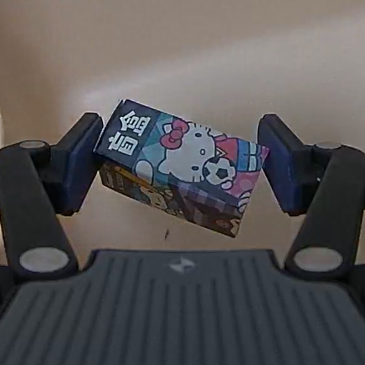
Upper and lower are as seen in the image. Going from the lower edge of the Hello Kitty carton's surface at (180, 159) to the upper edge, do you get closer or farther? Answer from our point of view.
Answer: farther
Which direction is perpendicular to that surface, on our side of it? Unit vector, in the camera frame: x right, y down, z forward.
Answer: x=-0.05, y=-0.38, z=-0.93
